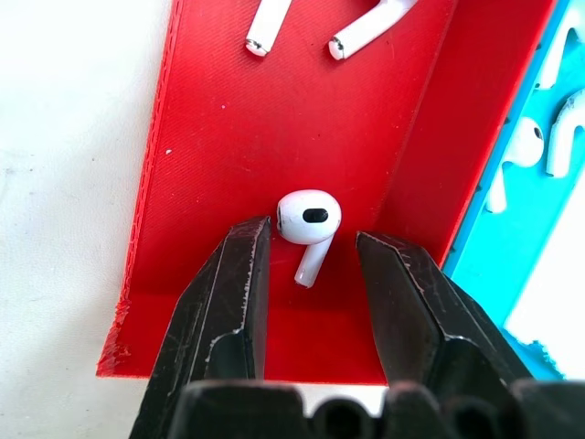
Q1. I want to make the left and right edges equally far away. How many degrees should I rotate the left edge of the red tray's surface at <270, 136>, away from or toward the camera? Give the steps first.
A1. Normal (right, down, forward): [0.27, 0.31, -0.91]
Result: turn it 12 degrees away from the camera

